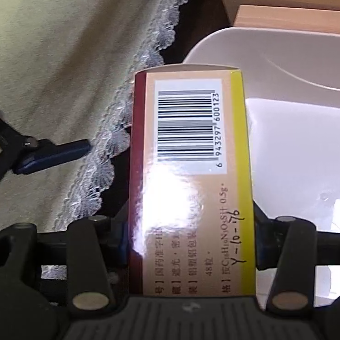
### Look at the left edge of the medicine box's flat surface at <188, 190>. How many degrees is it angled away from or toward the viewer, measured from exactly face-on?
1 degree away from the viewer

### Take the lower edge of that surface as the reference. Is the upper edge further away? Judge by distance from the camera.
yep

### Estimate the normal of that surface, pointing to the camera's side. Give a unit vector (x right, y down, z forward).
(-0.07, -0.25, -0.97)

